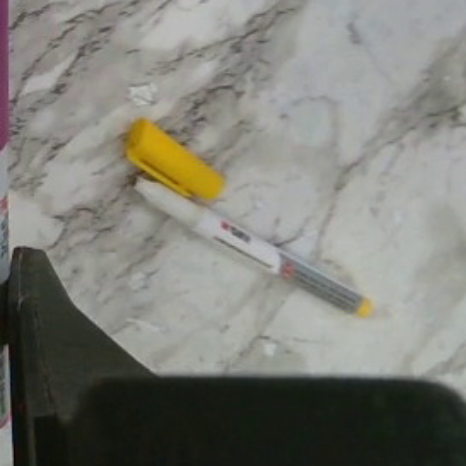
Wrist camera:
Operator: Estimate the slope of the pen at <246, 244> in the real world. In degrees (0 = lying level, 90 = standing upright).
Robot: 1°
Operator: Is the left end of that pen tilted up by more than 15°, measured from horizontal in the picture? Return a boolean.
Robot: true
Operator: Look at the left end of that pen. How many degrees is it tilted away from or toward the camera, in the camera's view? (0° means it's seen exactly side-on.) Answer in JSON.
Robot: {"direction": "toward", "degrees": 42}
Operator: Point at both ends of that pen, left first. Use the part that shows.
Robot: <135, 183> and <370, 312>
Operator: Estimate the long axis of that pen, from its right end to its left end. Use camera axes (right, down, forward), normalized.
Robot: [-0.68, -0.38, -0.63]
